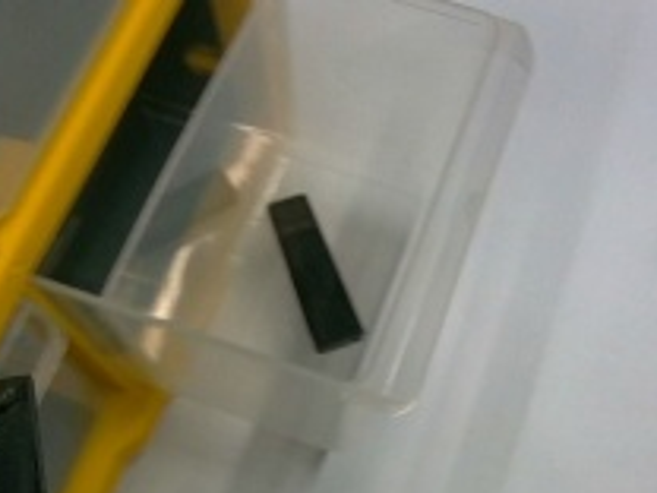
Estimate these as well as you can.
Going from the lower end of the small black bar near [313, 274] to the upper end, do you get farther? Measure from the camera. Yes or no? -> Yes
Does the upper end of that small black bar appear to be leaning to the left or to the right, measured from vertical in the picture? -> Left
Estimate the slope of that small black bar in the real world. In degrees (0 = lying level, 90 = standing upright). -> 1°
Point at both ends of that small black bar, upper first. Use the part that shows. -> [285, 199] and [340, 348]
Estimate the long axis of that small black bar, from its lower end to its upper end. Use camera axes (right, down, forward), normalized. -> [-0.33, -0.83, 0.46]
